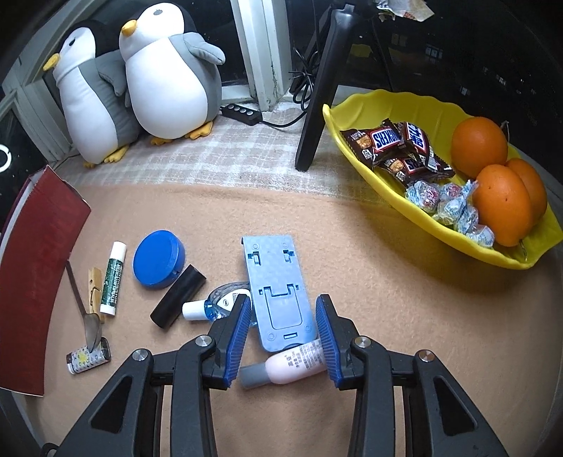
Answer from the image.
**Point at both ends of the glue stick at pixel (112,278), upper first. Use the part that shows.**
(120,242) and (107,314)

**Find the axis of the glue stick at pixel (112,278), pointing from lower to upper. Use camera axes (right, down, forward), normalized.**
x=-0.06, y=-0.85, z=0.52

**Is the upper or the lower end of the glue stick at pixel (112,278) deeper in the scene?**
the upper end

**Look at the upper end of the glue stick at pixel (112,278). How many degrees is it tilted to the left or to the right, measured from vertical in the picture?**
10 degrees to the right

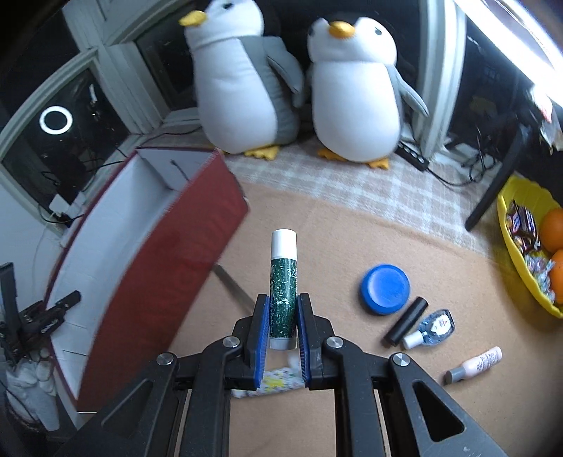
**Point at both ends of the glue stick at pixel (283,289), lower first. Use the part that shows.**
(282,350) and (283,229)

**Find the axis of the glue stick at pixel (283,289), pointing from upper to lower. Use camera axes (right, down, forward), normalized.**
x=-0.02, y=0.92, z=-0.40

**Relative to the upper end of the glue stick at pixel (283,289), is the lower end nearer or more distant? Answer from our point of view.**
nearer

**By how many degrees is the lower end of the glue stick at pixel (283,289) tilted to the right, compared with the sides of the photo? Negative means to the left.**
-1

